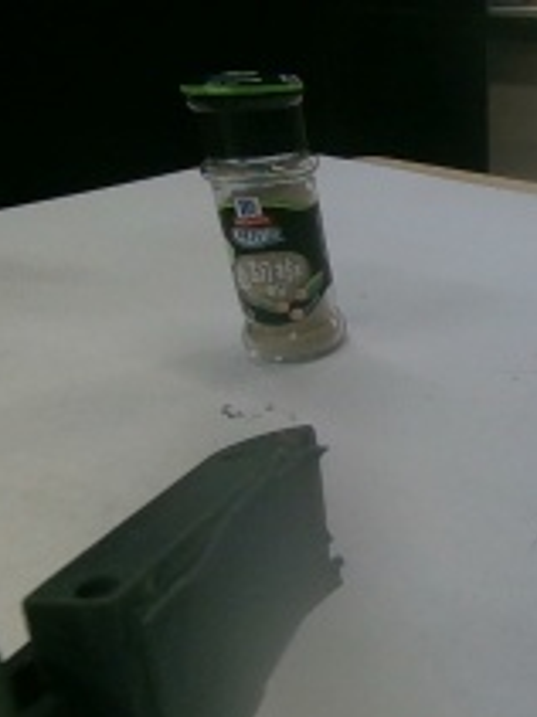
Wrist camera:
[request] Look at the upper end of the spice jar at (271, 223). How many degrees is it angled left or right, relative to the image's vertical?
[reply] 12° left.
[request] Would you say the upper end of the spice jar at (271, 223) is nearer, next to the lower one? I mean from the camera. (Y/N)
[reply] Y
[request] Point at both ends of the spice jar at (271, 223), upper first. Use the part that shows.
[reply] (240, 72) and (300, 360)
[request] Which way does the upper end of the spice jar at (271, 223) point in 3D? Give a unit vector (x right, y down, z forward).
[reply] (-0.19, -0.93, -0.30)
